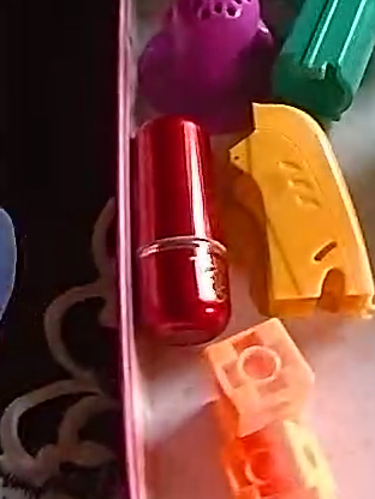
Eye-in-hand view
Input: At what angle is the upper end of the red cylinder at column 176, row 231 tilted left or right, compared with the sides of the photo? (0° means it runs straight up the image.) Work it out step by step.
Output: Ends: upper column 167, row 115; lower column 187, row 346
Result: left by 5°
